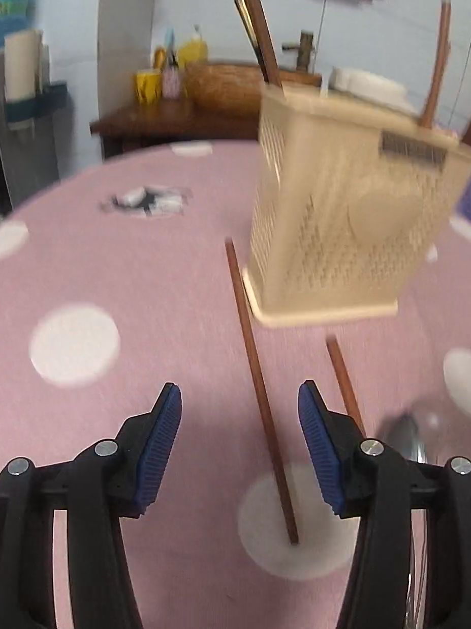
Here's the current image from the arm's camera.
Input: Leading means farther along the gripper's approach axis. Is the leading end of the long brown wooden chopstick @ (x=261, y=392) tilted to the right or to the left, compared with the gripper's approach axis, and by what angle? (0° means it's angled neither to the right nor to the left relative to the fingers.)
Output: left by 11°
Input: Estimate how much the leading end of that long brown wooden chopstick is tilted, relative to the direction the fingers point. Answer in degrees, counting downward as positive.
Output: -33
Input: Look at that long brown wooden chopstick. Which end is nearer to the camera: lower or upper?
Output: lower
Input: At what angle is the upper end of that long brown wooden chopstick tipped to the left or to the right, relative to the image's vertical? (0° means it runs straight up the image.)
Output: left by 13°
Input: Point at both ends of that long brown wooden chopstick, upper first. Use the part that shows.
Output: (x=227, y=239) and (x=294, y=544)
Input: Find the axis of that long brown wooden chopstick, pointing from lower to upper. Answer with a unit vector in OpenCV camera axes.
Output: (-0.15, -0.75, 0.65)
